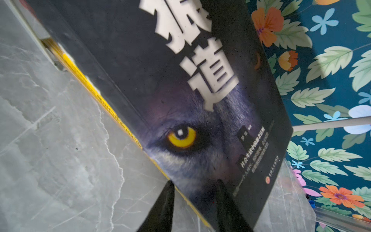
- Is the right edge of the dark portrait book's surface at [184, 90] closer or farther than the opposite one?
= farther
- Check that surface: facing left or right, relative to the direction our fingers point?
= right
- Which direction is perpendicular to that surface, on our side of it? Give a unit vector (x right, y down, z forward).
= [0.45, -0.06, -0.89]
